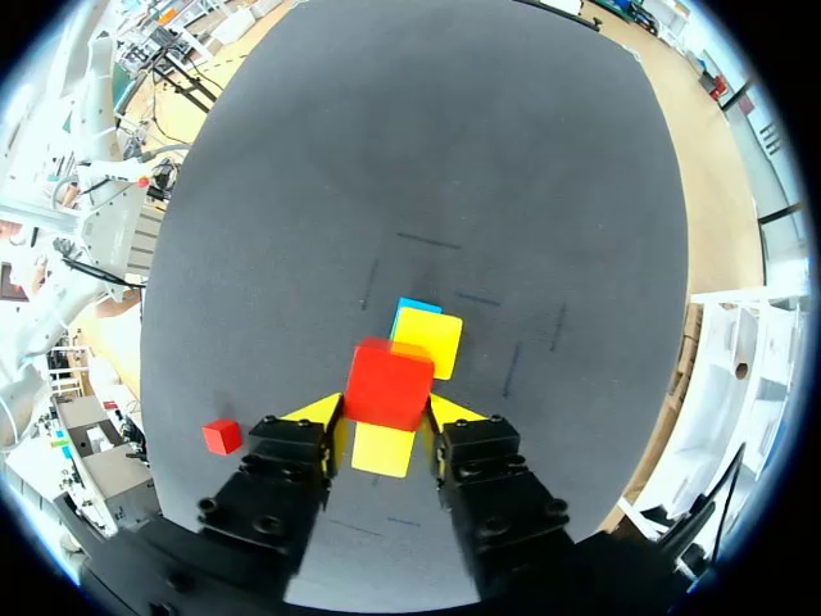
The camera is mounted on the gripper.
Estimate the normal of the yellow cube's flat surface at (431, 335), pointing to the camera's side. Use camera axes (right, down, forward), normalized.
x=-0.09, y=0.02, z=-1.00

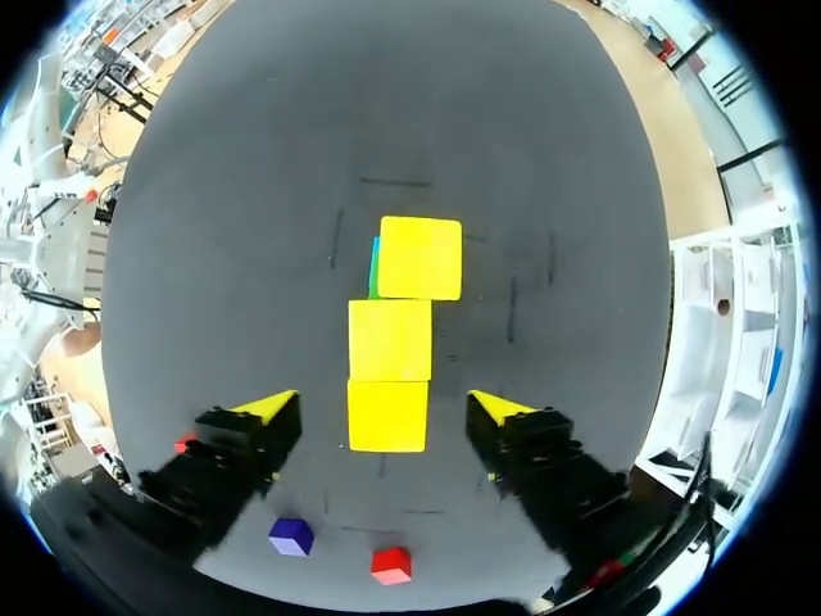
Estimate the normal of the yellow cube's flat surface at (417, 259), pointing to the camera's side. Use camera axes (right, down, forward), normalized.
x=0.05, y=0.03, z=-1.00

